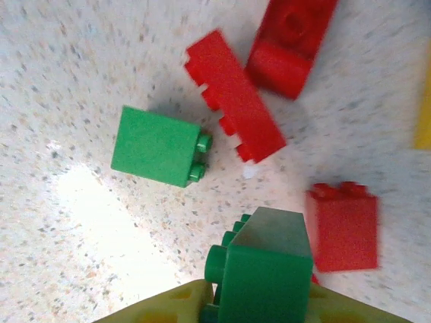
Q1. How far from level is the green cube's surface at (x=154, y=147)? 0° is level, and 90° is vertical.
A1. 0°

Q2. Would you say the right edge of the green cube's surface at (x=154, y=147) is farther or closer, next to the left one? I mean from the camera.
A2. closer

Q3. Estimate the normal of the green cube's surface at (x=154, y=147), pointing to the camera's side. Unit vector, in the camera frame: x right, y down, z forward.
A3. x=-0.10, y=0.06, z=-0.99

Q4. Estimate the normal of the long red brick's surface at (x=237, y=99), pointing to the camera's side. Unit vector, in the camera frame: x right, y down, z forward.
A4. x=-0.11, y=0.05, z=-0.99

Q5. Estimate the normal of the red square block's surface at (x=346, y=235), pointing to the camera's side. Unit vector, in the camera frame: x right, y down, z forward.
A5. x=-0.12, y=0.06, z=-0.99

